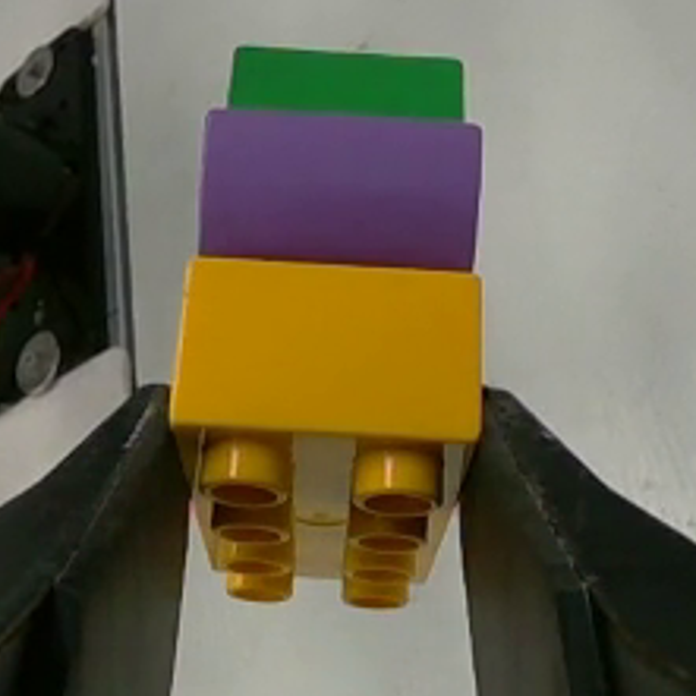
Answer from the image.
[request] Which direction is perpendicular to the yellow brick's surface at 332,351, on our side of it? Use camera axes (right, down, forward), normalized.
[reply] (0.02, -0.34, -0.94)
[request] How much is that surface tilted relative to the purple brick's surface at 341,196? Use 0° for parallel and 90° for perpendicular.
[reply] 25 degrees
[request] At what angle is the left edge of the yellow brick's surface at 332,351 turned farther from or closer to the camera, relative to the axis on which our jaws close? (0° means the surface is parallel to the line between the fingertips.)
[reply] closer to the camera by 1 degree
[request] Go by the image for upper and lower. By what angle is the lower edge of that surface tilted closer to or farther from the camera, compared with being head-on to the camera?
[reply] closer to the camera by 20 degrees
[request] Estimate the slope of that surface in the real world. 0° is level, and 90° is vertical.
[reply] 40 degrees
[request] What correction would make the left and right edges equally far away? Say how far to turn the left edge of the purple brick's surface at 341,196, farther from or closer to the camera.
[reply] turn it farther from the camera by 1 degree
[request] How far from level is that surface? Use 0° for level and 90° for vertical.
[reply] 47 degrees
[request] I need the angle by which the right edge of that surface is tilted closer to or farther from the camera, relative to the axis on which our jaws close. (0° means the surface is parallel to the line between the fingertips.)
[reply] farther from the camera by 1 degree
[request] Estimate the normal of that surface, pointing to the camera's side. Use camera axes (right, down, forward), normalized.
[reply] (0.02, 0.09, -1.00)
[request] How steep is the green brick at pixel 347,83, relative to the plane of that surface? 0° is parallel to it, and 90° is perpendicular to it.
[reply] 1 degree
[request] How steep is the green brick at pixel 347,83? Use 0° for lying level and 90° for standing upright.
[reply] 41 degrees
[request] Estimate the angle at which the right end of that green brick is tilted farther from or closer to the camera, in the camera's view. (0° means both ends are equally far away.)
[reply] closer to the camera by 1 degree
